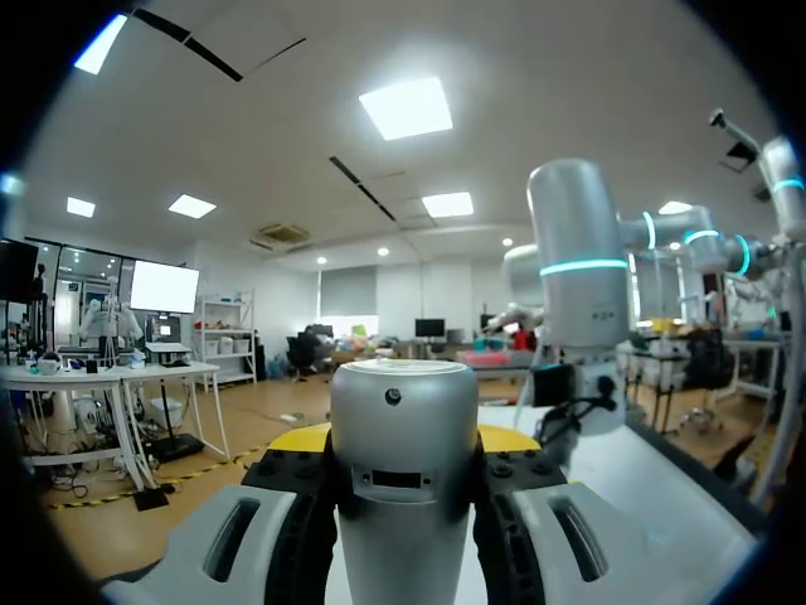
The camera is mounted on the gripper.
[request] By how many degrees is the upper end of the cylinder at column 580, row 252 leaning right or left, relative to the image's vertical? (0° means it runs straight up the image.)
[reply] left by 9°
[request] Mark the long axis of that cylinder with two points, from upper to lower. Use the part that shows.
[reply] column 558, row 160 and column 588, row 347
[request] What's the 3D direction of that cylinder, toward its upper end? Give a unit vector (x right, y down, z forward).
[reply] (-0.08, -1.00, 0.04)
